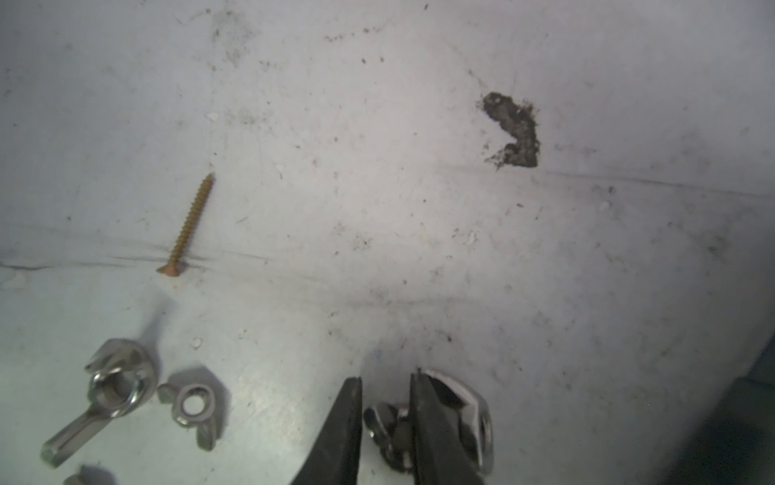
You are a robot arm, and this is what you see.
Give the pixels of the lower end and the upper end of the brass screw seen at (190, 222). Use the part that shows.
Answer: (167, 275) and (212, 173)
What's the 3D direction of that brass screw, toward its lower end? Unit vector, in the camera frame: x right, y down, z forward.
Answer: (-0.32, 0.94, -0.14)
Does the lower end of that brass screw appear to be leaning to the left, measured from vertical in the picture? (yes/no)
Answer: yes
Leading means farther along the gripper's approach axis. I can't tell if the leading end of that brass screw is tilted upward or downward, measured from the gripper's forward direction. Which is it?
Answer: up
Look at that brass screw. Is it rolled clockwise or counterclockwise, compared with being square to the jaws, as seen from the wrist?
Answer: CW
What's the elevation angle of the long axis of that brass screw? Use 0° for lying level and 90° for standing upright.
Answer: 5°
